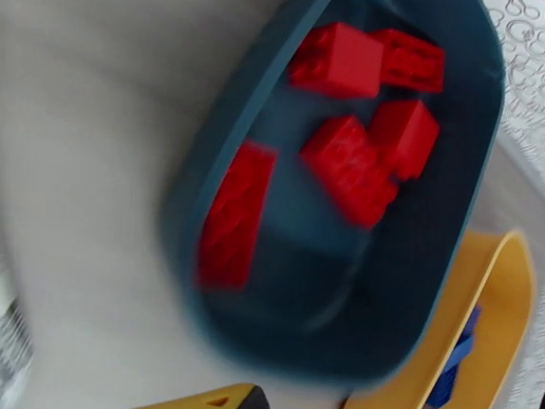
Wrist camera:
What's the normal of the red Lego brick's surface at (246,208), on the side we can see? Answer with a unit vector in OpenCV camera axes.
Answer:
[0.61, 0.08, -0.79]
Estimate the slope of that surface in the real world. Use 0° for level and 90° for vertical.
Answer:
4°
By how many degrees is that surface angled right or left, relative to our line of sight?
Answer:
Right by 34°
